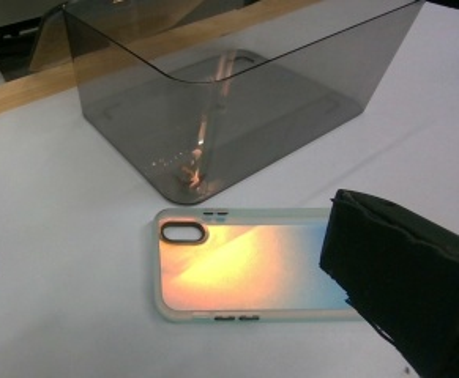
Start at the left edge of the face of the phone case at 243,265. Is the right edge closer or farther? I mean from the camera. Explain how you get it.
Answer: Normal (right, down, forward): (0.16, -0.69, -0.71)
Result: farther
